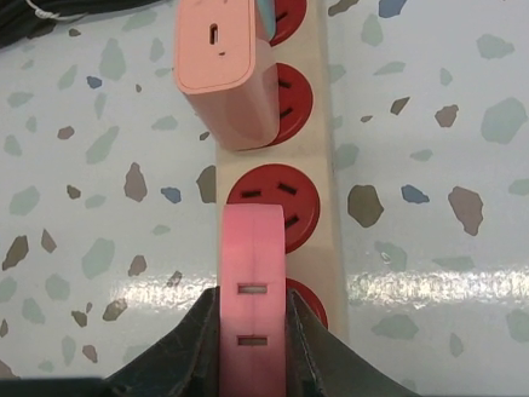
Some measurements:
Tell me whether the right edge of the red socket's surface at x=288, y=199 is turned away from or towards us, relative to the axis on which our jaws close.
Towards

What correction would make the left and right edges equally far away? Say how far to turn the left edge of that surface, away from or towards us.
Turn it 12° towards us

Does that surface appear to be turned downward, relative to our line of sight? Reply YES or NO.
NO

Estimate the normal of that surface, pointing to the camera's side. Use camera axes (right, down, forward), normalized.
x=-0.25, y=-0.34, z=-0.91

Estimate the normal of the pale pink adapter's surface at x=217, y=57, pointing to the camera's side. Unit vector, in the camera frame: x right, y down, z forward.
x=-0.23, y=-0.33, z=-0.91

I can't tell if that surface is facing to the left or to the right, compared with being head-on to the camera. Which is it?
Left

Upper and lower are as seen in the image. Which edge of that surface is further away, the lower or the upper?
Upper

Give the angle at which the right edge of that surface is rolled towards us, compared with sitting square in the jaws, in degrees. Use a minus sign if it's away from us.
14

